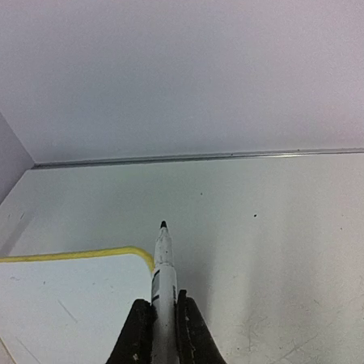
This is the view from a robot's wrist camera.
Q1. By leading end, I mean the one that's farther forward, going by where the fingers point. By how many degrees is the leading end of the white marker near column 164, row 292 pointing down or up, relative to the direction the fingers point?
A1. Down by 7°

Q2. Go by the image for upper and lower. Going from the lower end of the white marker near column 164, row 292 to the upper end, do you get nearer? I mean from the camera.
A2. No

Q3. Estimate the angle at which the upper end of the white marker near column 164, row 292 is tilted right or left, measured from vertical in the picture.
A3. 0°

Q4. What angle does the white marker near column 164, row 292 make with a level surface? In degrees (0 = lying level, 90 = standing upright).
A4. 19°

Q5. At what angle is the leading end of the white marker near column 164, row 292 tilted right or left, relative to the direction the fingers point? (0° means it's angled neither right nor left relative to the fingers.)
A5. 0°

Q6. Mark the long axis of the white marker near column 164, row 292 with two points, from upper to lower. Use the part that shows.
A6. column 164, row 221 and column 164, row 363

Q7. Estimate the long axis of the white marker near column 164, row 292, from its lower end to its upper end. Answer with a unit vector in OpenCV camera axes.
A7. x=-0.06, y=-0.37, z=0.93

